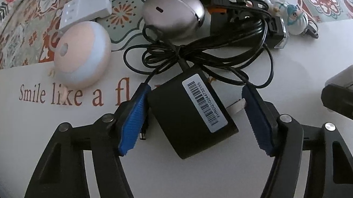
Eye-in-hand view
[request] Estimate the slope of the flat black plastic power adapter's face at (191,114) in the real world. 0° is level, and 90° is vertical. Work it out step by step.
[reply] Normal (right, down, forward): [-0.19, -0.04, -0.98]
Up: [-0.15, -0.19, -0.97]
Result: 9 deg
